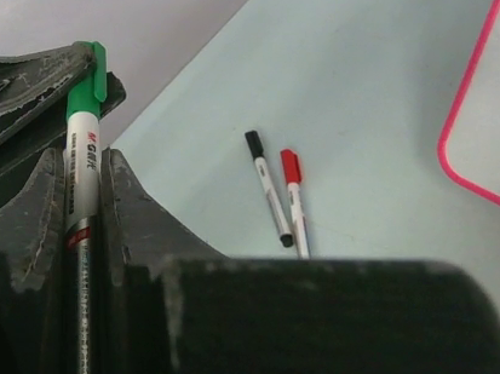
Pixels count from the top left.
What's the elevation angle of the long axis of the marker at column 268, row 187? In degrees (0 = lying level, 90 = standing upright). 0 deg
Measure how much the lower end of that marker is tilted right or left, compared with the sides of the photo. 19 deg right
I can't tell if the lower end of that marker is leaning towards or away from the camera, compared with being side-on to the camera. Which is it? towards
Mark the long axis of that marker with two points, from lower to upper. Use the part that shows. column 289, row 246 and column 249, row 131
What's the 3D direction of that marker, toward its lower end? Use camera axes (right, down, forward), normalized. [0.19, 0.71, -0.68]
